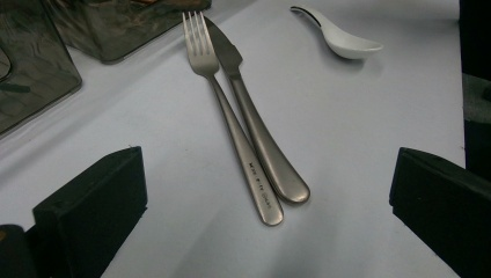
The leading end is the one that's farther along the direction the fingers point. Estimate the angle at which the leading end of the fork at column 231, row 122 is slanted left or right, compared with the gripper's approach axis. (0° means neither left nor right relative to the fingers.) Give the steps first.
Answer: Ends: upper column 183, row 13; lower column 276, row 224
Axis, lower to upper (right, down, forward): x=-0.34, y=-0.75, z=0.57
Fingers: x=0.00, y=-0.30, z=0.95
Result: 24 degrees left
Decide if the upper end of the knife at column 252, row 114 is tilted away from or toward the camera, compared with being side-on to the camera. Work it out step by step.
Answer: Ends: upper column 209, row 15; lower column 292, row 207
Axis, lower to upper (right, down, forward): x=-0.28, y=-0.75, z=0.59
Result: away from the camera
